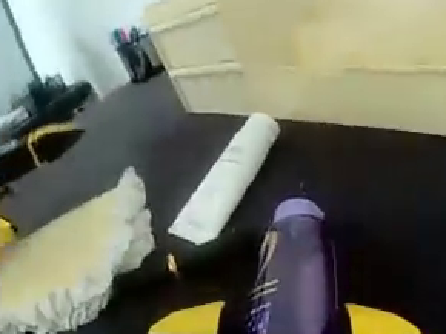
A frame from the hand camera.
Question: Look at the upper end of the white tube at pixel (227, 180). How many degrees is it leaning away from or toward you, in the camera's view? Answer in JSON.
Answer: {"direction": "away", "degrees": 20}

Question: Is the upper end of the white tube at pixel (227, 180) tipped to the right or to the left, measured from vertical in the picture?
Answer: right

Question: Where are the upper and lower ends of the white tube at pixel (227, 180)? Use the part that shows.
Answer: (271, 118) and (185, 243)

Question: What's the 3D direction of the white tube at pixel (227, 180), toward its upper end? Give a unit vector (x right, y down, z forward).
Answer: x=0.55, y=-0.76, z=0.34

